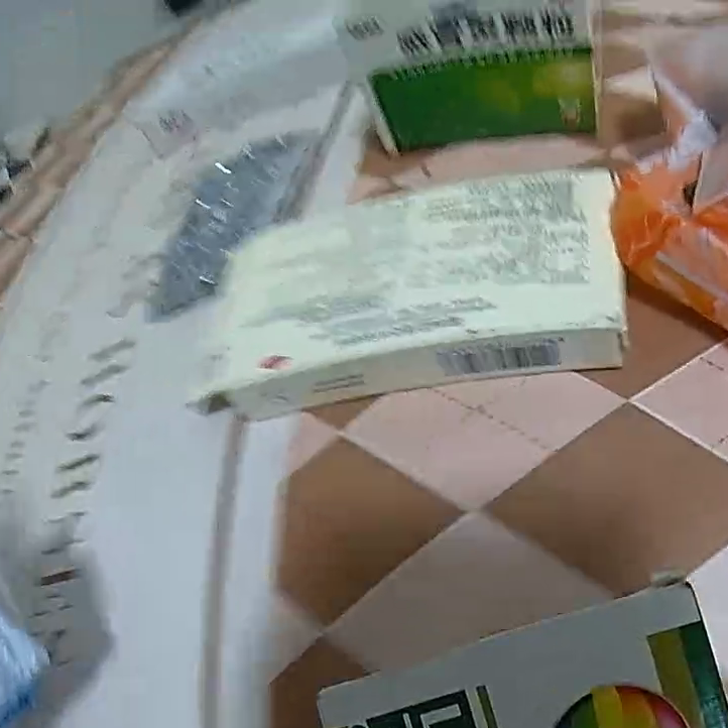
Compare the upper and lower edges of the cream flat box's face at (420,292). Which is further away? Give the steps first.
Normal (right, down, forward): x=-0.36, y=-0.55, z=-0.75
Result: Upper
